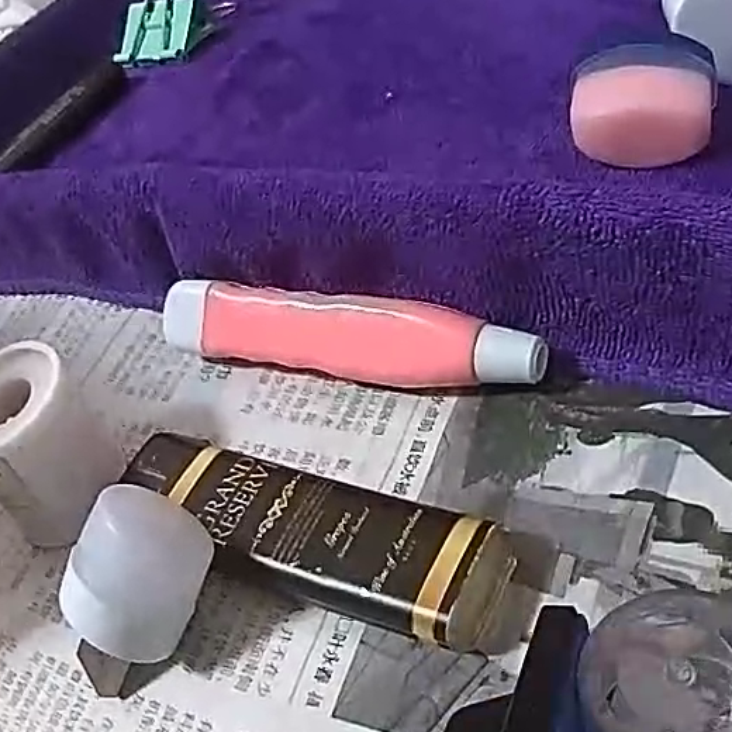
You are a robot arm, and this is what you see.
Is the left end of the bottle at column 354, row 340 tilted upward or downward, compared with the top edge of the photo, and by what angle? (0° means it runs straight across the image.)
8° upward
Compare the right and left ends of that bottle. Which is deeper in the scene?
the left end
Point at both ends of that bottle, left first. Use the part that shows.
column 162, row 315 and column 547, row 366
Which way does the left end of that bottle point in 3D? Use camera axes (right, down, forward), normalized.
[-0.87, -0.13, 0.47]
